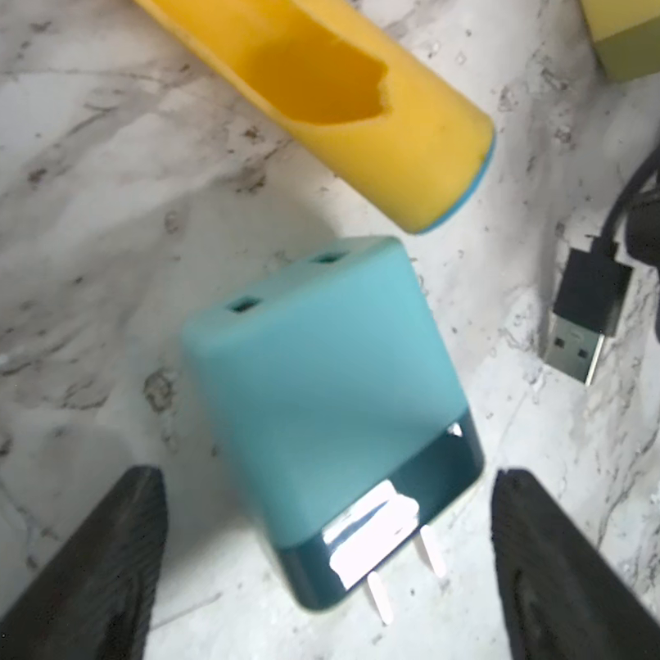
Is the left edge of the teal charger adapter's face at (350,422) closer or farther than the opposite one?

closer

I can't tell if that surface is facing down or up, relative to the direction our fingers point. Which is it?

up

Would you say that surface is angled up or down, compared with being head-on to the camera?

down

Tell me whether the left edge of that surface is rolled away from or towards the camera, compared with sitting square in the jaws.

towards the camera

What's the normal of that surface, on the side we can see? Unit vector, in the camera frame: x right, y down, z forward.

[0.40, 0.11, -0.91]

